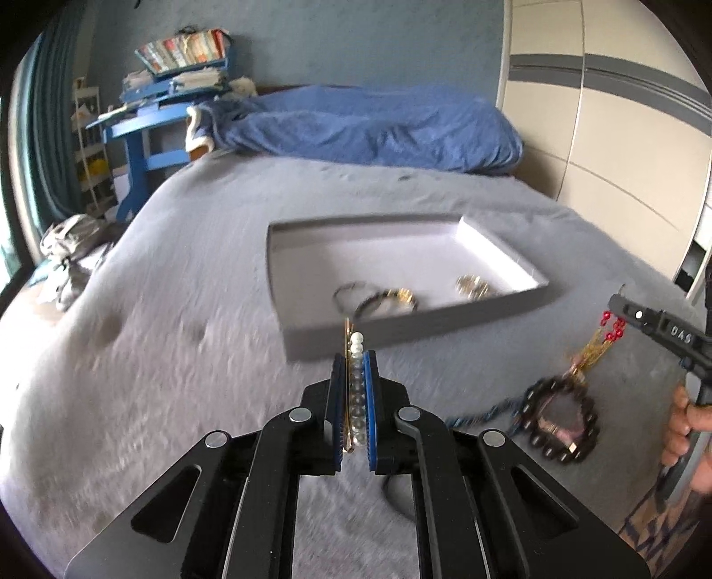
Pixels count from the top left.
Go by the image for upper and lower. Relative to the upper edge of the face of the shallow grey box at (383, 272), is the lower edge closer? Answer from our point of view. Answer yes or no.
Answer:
yes
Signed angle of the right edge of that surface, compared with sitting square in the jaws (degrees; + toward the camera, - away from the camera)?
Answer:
-3
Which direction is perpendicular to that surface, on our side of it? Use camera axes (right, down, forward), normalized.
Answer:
x=0.07, y=-0.79, z=-0.61
